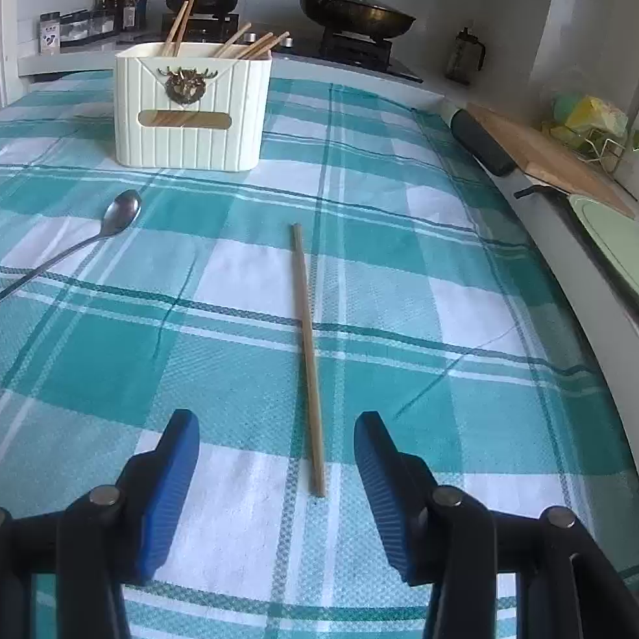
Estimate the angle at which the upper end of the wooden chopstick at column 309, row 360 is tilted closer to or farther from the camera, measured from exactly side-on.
Farther by 45°
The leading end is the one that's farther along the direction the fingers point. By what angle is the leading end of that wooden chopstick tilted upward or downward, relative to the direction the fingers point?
Up by 29°
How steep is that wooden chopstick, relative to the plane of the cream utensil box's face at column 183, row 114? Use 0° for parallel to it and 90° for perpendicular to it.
88°
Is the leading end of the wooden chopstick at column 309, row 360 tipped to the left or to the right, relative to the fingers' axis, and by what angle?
Left by 1°
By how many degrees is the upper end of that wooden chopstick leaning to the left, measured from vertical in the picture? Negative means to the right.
5
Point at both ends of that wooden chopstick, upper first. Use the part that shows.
column 295, row 223 and column 321, row 497
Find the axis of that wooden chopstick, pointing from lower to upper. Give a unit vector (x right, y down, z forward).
x=-0.10, y=-0.71, z=0.70
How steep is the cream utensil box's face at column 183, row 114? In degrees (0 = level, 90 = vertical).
89°
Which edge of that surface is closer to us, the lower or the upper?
Upper
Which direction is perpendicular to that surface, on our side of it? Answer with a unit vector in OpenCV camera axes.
x=0.10, y=0.73, z=-0.67
